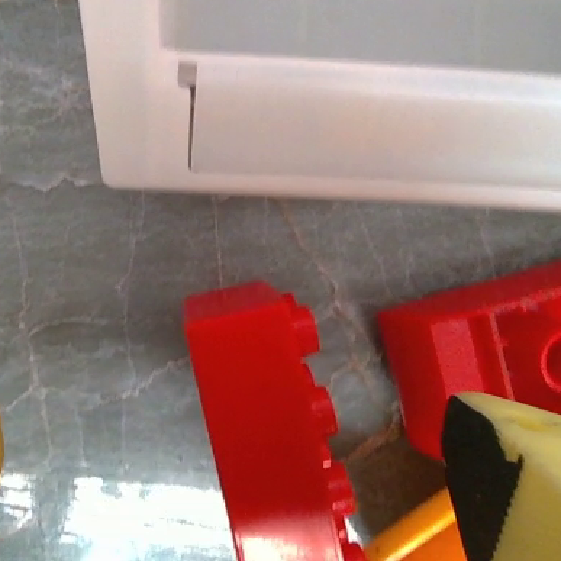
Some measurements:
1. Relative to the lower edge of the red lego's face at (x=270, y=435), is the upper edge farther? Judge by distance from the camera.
No.
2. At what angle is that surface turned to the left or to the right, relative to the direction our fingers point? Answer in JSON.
{"direction": "right", "degrees": 4}
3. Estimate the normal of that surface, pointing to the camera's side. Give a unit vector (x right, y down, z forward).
x=0.16, y=0.13, z=-0.98
